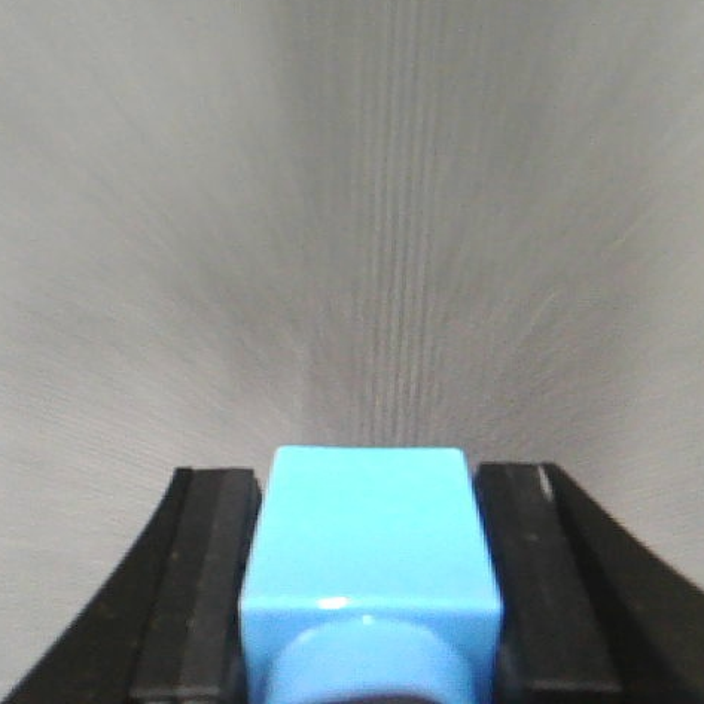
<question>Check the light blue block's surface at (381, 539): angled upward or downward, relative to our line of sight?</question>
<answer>upward</answer>
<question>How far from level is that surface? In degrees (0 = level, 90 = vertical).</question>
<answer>74 degrees</answer>
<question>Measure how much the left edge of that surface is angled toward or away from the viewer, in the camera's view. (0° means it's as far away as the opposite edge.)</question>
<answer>toward the viewer by 4 degrees</answer>
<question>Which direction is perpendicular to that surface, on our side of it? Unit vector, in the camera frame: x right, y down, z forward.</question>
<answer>(0.02, -0.89, -0.46)</answer>
